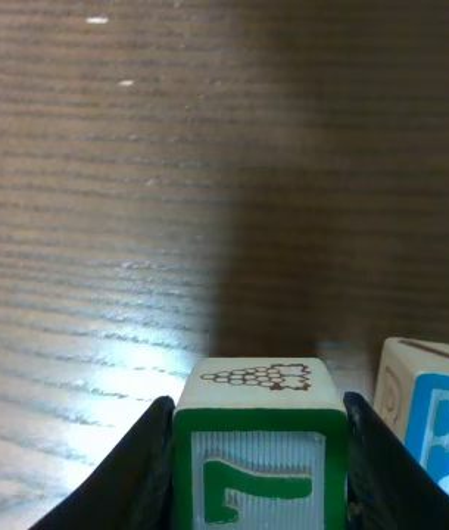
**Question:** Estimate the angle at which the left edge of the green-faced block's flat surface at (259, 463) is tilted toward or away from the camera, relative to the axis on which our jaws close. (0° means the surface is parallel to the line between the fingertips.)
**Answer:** 0°

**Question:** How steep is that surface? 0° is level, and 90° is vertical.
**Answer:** 4°

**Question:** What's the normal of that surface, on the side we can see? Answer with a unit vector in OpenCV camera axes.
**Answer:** x=-0.06, y=0.05, z=-1.00

